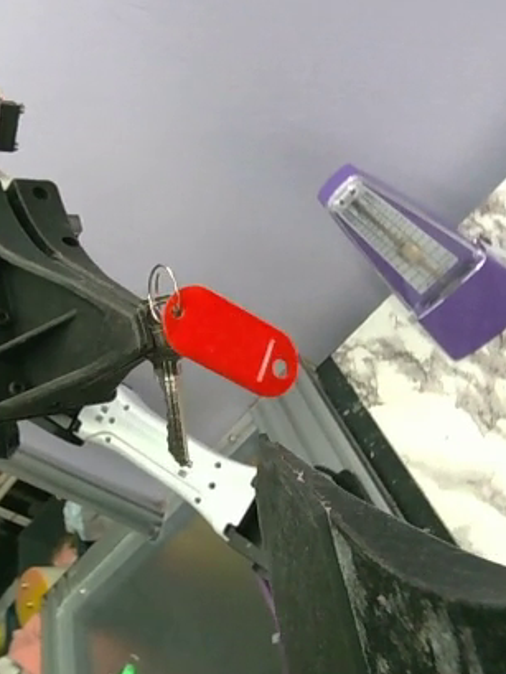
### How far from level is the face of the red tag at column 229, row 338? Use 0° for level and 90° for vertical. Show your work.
Normal (right, down, forward): [0.15, -0.21, -0.97]
Up: [-0.71, -0.47, -0.53]
Result: 60°

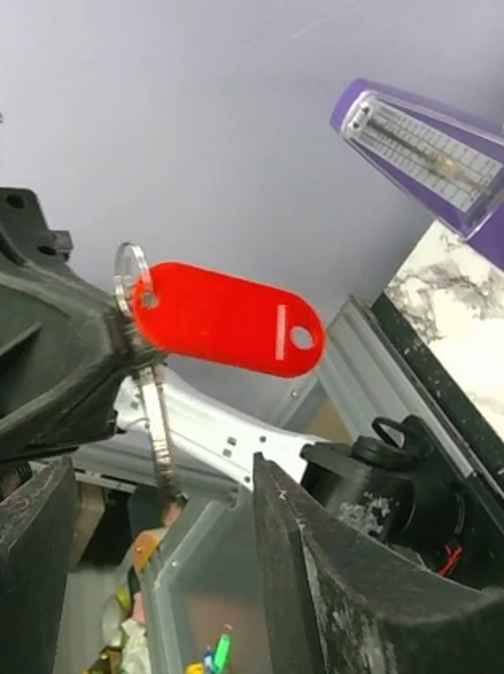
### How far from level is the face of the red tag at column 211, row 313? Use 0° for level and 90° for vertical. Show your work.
Normal (right, down, forward): [0.06, -0.35, -0.93]
Up: [-0.84, -0.30, -0.46]
Result: 61°

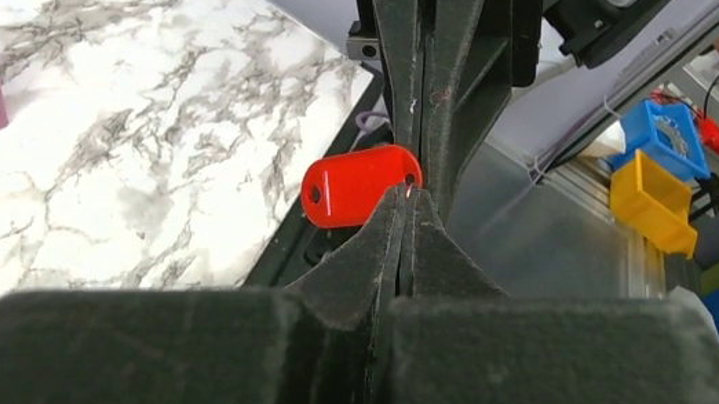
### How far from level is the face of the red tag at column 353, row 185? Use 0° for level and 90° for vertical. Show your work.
Normal (right, down, forward): [-0.43, 0.22, -0.87]
Up: [0.43, -0.48, -0.77]
Result: 68°

